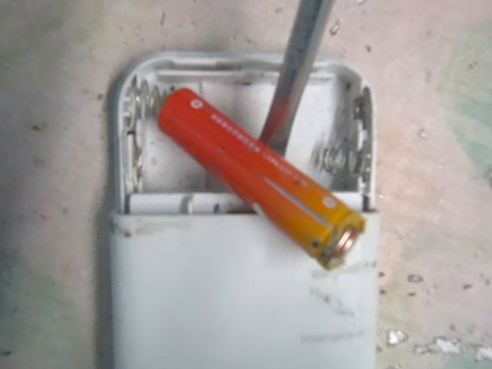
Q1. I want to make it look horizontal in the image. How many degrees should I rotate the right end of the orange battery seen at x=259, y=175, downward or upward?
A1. Turn it 40° upward.

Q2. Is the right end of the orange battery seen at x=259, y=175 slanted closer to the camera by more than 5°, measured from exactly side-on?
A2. Yes.

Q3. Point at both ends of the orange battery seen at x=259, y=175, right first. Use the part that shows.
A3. x=351, y=252 and x=167, y=99

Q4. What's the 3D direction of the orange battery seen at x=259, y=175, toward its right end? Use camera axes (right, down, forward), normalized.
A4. x=0.75, y=0.59, z=-0.30

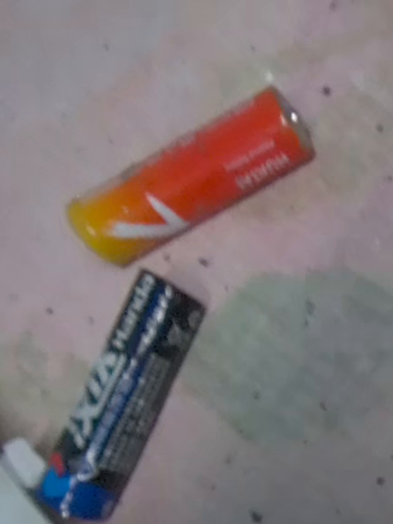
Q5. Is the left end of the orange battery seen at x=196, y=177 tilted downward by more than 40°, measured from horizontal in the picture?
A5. No.

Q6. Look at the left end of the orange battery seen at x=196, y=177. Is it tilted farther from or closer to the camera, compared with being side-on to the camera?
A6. Farther from the camera.

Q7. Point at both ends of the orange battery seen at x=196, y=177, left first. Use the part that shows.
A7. x=87, y=245 and x=298, y=114

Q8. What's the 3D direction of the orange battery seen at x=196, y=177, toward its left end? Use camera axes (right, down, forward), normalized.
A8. x=-0.75, y=0.54, z=0.38

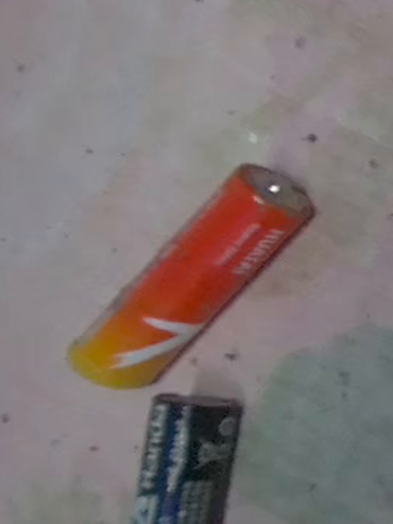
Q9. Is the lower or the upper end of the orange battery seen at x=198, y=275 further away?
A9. The lower end.

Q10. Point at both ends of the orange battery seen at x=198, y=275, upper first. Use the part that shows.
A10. x=284, y=174 and x=104, y=386

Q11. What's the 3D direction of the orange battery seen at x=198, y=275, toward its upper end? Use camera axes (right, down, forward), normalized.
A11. x=0.46, y=-0.70, z=-0.54

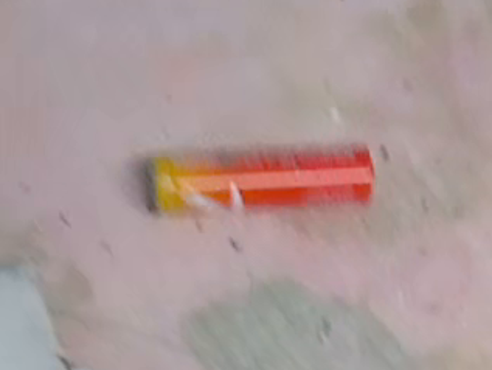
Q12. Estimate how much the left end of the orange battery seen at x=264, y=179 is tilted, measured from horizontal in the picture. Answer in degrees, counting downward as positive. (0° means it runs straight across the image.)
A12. 4

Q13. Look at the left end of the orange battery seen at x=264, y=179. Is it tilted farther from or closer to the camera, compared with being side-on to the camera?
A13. Closer to the camera.

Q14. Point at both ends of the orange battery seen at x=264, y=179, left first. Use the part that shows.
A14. x=152, y=187 and x=375, y=172

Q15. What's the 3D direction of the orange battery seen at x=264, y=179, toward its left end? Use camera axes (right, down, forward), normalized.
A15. x=-0.99, y=0.07, z=-0.14

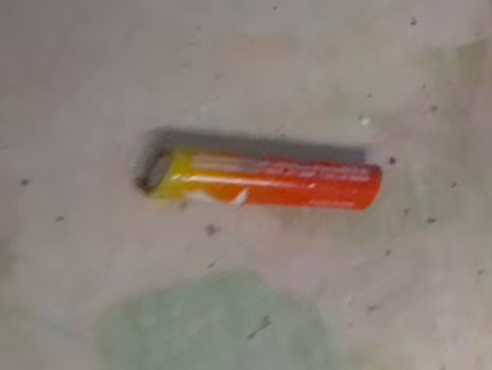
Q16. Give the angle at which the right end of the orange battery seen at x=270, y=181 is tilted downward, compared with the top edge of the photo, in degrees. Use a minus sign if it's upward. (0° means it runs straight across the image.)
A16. 5

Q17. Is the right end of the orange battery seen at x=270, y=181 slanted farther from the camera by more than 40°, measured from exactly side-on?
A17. No.

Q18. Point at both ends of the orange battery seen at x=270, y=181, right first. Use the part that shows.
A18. x=379, y=190 and x=147, y=171

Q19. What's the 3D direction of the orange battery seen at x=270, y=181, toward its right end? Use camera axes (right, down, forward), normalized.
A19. x=0.90, y=0.23, z=0.36

